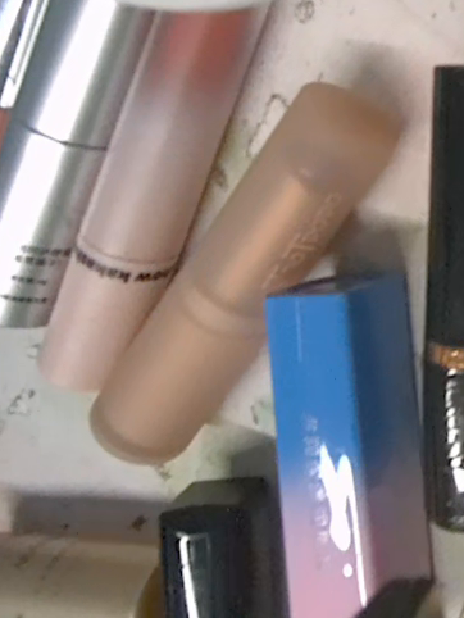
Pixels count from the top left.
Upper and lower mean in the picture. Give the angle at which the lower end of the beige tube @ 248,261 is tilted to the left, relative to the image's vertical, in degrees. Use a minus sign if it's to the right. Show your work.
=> Ends: lower 119,458; upper 359,92
Result: 33
